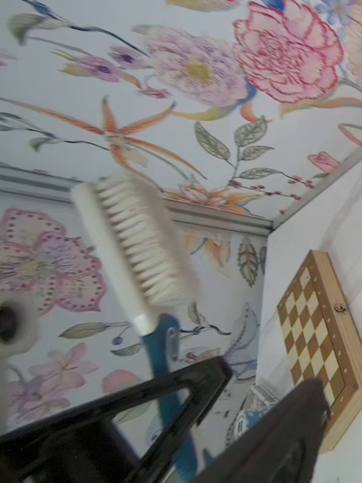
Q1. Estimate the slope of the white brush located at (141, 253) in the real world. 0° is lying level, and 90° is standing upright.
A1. 24°

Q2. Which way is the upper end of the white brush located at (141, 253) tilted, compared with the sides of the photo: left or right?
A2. left

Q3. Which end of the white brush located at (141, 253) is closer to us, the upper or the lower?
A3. lower

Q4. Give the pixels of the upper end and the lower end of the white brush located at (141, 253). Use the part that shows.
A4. (111, 177) and (170, 325)

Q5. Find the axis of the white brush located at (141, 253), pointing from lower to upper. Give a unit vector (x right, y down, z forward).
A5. (-0.32, -0.87, 0.36)

